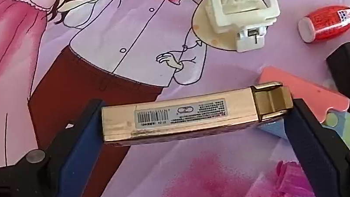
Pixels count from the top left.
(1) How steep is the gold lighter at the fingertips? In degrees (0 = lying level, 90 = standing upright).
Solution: 4 degrees.
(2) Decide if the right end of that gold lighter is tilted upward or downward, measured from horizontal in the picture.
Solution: Up.
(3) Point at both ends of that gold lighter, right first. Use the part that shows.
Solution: (291, 96) and (102, 129)
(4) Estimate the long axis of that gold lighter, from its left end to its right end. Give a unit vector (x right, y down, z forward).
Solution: (0.99, -0.16, -0.01)
